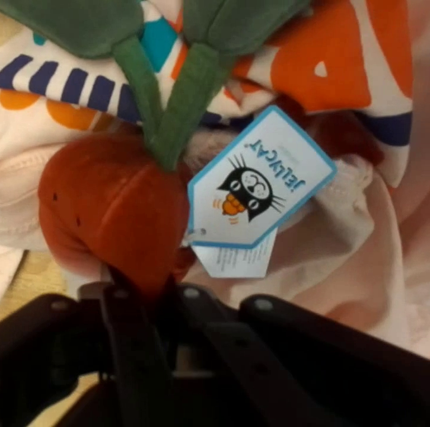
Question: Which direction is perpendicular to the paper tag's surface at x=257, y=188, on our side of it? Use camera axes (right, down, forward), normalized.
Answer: [0.20, 0.31, -0.93]

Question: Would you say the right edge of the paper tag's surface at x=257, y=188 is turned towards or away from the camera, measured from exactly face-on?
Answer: away

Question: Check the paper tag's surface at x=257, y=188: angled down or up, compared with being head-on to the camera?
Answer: down

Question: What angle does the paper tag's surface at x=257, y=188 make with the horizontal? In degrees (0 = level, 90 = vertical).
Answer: 2 degrees

